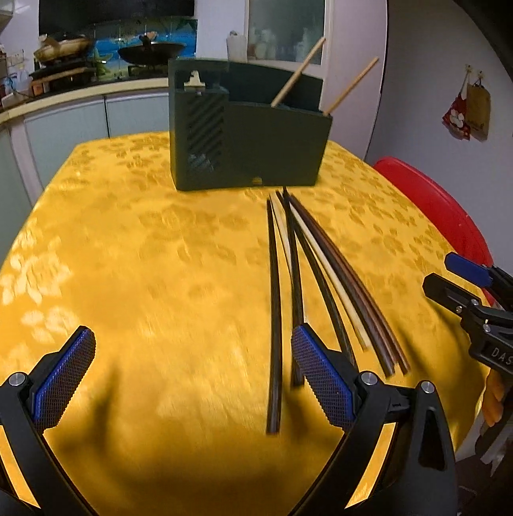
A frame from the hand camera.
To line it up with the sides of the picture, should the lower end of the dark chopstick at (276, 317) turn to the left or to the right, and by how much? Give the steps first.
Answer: Ends: lower (271, 434); upper (267, 199)
Result: turn it 1° left
